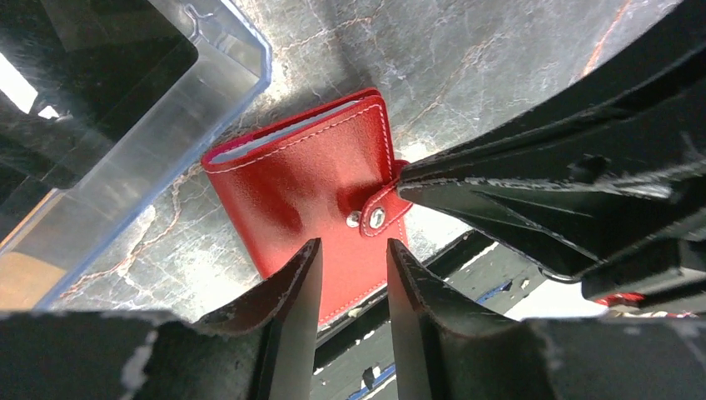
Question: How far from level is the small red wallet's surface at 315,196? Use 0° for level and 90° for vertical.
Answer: 2 deg

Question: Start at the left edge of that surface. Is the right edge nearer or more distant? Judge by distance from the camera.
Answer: More distant

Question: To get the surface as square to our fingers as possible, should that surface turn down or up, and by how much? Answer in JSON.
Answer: {"turn": "down", "degrees": 20}

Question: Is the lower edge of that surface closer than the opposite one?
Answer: No

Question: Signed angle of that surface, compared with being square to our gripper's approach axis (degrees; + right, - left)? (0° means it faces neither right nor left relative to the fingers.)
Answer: 30

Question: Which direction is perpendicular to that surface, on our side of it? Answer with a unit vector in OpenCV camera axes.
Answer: [0.47, 0.45, -0.76]

